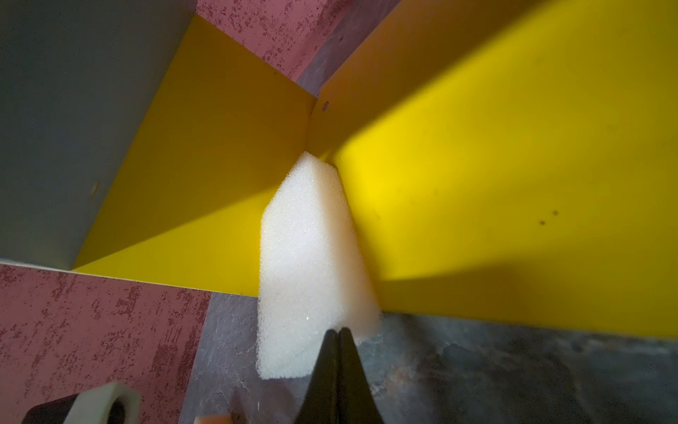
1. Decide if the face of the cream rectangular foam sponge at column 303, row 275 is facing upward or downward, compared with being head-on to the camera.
Upward.
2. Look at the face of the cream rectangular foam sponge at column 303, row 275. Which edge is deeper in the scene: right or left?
The left edge.
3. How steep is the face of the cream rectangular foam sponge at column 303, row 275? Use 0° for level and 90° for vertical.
5°.
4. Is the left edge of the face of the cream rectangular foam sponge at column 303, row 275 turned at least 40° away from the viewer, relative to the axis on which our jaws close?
Yes.
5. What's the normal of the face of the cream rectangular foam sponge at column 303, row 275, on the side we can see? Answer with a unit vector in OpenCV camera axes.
x=-0.73, y=-0.30, z=-0.61
